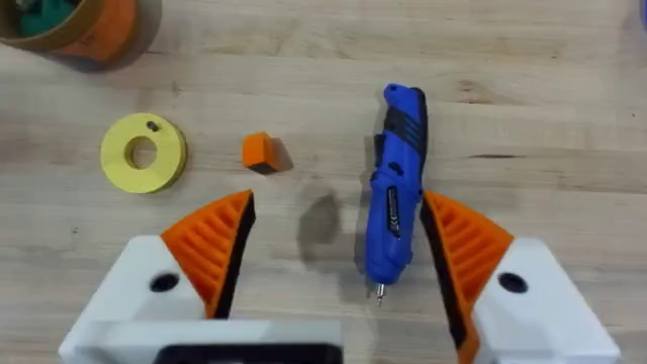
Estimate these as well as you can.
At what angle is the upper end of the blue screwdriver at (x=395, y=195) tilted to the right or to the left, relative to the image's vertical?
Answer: 8° right
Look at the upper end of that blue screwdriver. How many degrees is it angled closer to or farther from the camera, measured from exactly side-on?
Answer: 5° farther
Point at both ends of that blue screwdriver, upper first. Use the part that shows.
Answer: (x=410, y=85) and (x=380, y=306)
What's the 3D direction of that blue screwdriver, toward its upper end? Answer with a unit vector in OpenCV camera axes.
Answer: x=0.15, y=-0.99, z=0.08
